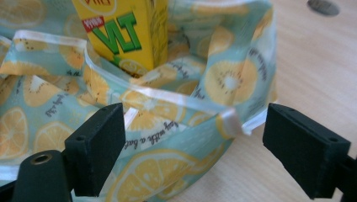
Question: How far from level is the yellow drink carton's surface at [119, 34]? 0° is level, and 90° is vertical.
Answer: 83 deg.

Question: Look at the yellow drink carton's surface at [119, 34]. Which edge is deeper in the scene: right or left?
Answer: Left.

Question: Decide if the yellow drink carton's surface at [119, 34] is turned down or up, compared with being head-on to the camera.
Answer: Down.

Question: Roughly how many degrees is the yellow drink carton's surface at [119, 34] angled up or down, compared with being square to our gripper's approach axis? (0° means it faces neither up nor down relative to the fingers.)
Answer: 34 deg down.

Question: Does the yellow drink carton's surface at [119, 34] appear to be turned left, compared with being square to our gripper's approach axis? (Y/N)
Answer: Y

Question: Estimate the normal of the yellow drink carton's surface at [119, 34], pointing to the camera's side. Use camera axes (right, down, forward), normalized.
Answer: x=-0.23, y=0.76, z=-0.60

